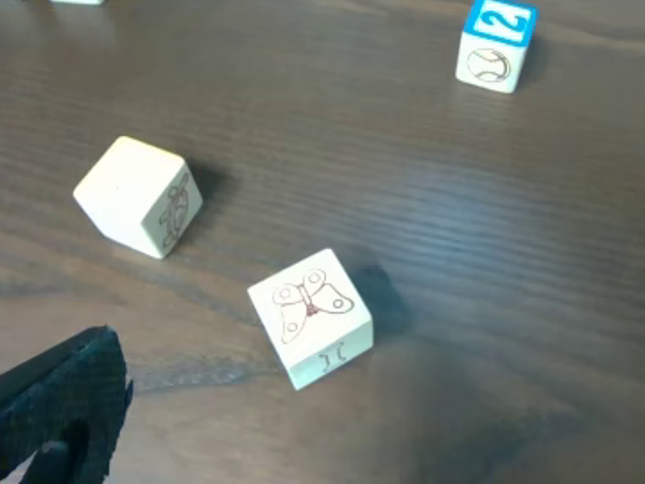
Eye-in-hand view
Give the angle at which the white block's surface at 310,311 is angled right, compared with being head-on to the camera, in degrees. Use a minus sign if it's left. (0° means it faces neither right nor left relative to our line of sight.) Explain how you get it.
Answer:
Normal (right, down, forward): (-0.05, -0.39, -0.92)
Result: -4
